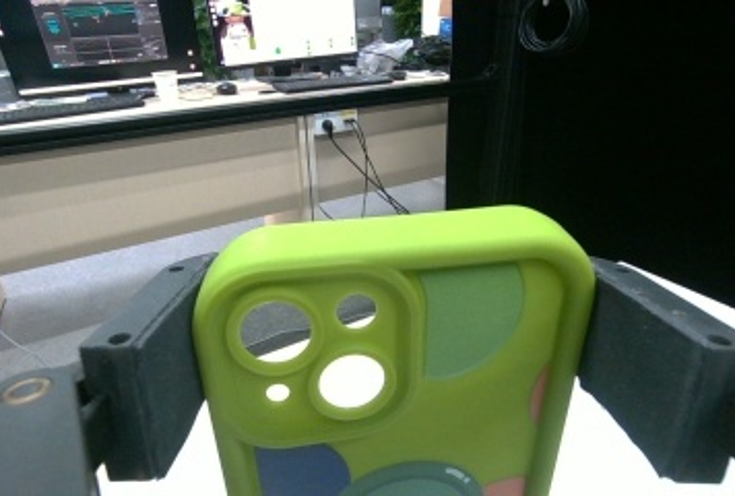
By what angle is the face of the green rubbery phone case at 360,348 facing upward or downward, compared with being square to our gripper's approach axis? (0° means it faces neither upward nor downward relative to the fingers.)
down by 1 degree

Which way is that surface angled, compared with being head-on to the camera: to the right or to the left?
right

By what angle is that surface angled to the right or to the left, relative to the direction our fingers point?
right by 6 degrees

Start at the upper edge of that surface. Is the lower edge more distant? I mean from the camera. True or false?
true

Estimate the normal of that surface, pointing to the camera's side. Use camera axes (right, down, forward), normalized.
x=0.14, y=0.31, z=-0.94

